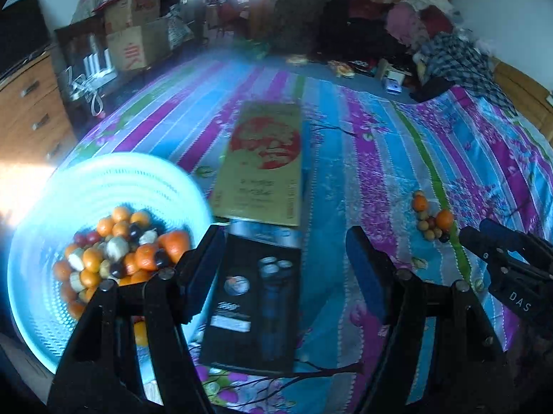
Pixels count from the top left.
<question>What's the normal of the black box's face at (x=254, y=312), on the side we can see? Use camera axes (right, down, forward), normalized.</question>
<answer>[0.24, -0.59, -0.77]</answer>
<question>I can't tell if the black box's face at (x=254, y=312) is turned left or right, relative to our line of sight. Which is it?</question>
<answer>Right</answer>
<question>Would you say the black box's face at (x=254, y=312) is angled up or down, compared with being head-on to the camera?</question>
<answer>Up</answer>
